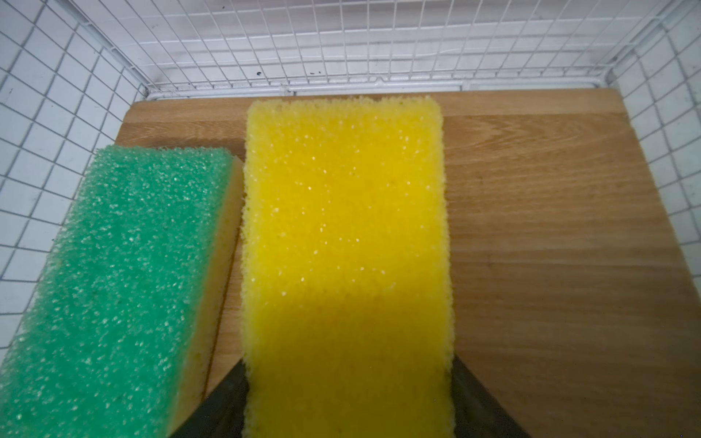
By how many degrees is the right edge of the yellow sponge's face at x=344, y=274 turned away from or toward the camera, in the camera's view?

toward by 2 degrees

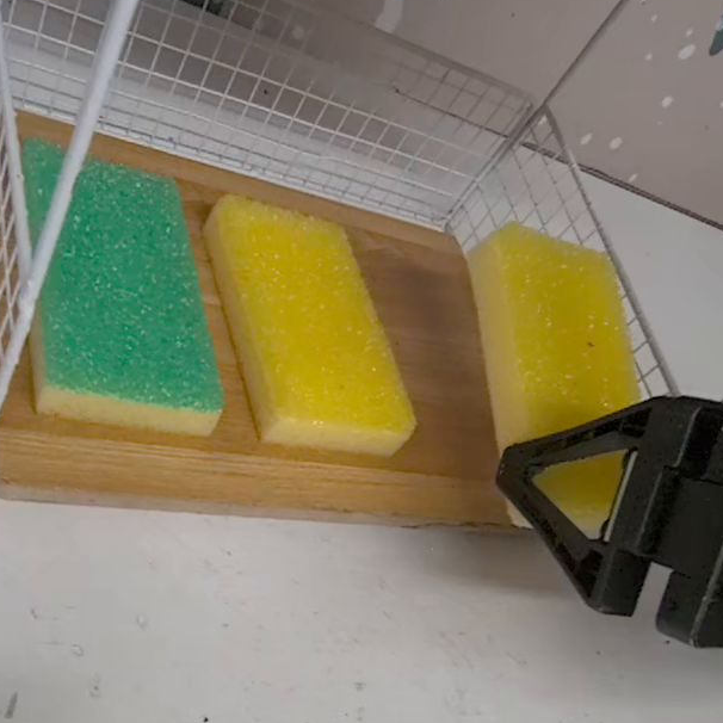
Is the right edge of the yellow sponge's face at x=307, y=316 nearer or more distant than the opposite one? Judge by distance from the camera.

more distant

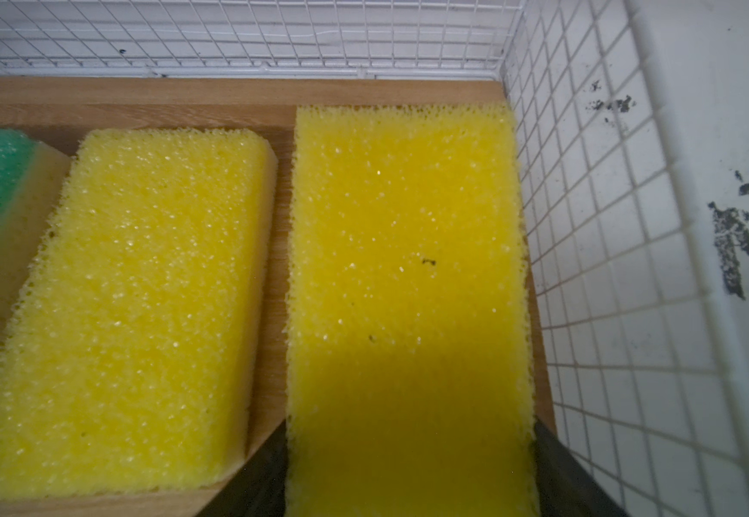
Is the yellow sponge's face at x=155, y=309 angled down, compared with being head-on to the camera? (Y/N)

N

